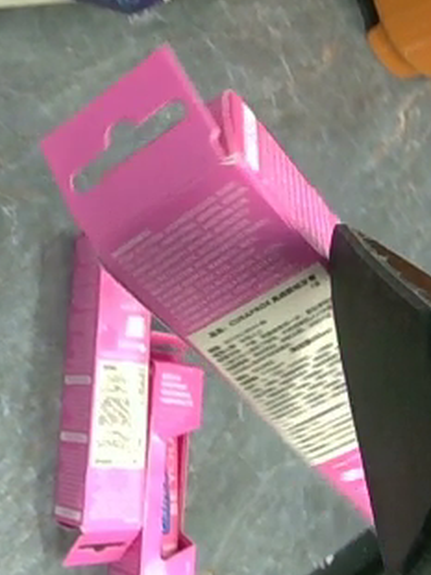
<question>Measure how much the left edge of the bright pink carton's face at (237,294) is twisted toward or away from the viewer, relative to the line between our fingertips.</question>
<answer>1 degree toward.</answer>
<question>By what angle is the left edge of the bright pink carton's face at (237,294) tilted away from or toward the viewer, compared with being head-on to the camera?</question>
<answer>8 degrees toward.</answer>
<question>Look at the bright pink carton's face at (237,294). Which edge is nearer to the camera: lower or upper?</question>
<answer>Upper.</answer>
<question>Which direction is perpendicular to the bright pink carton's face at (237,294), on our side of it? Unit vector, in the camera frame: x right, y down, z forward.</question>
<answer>[0.08, 0.62, -0.78]</answer>
